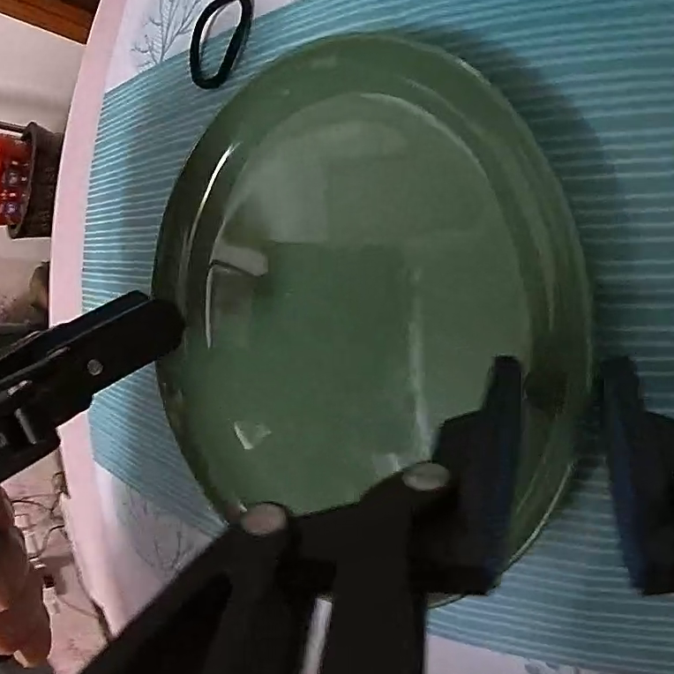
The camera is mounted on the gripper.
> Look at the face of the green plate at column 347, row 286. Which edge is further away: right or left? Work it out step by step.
Normal (right, down, forward): [-0.65, 0.09, -0.76]
Result: left
